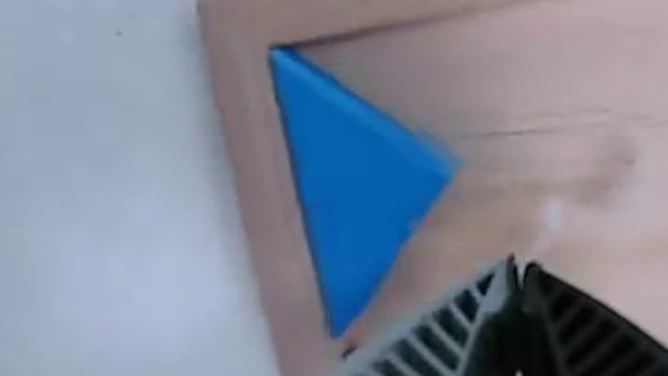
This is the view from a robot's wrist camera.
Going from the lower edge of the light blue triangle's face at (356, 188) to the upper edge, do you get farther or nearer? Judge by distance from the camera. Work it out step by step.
Normal (right, down, forward): [-0.34, 0.23, -0.91]
Result: Nearer

